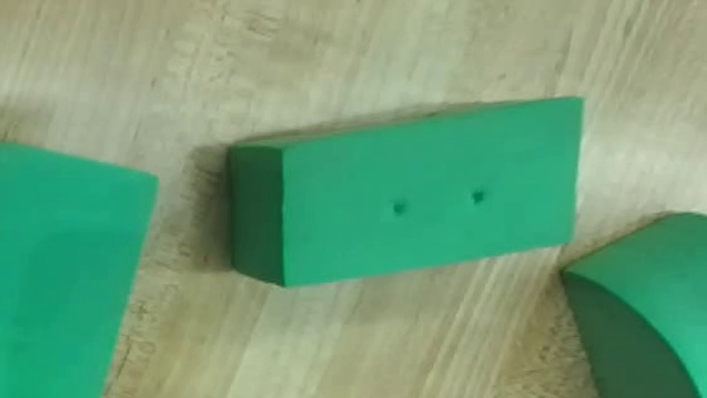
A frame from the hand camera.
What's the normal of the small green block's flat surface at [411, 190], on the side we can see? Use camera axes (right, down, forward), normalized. [0.42, 0.06, -0.91]
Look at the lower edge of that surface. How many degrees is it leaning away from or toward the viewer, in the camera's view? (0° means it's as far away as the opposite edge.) Away by 4°.
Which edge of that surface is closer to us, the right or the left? Left.
